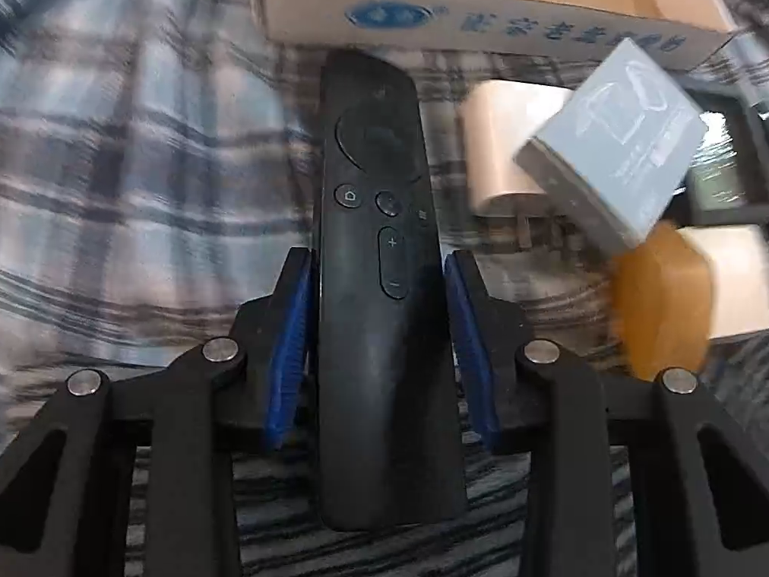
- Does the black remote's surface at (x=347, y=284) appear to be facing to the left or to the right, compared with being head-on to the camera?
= Right
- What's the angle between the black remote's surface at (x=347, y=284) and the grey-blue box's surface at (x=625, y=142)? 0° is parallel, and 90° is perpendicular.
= 15°
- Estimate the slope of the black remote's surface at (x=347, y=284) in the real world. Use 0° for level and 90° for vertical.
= 13°
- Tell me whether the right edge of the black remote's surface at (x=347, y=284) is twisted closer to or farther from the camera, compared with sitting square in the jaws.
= Farther
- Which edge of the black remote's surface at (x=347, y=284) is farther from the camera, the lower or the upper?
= Upper
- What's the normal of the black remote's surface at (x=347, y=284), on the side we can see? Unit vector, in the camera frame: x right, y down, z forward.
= (0.21, -0.36, -0.91)
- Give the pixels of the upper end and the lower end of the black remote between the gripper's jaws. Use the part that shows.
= (x=371, y=49) and (x=394, y=528)
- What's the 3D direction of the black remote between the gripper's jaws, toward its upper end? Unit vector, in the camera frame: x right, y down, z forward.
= (-0.05, -0.93, 0.36)
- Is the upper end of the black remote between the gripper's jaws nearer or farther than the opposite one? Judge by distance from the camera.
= Farther
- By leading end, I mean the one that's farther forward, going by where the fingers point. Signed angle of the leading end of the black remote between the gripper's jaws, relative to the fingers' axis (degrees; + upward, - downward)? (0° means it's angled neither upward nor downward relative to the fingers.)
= 35
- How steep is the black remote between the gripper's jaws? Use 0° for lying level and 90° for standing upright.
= 13°
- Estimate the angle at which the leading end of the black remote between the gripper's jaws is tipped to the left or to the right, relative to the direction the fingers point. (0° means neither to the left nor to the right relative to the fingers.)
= Left by 3°
